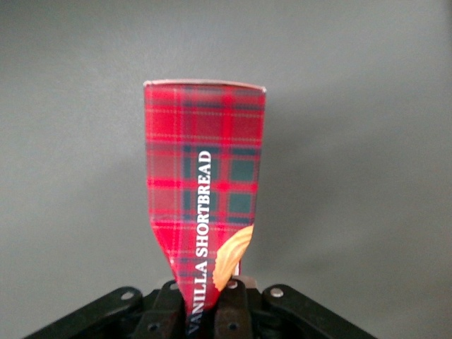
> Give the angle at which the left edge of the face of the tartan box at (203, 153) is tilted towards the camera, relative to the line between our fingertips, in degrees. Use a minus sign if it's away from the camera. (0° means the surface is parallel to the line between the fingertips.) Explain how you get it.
Normal (right, down, forward): x=0.13, y=0.27, z=-0.95
Line between the fingertips: x=1.00, y=-0.01, z=0.00
Result: 7
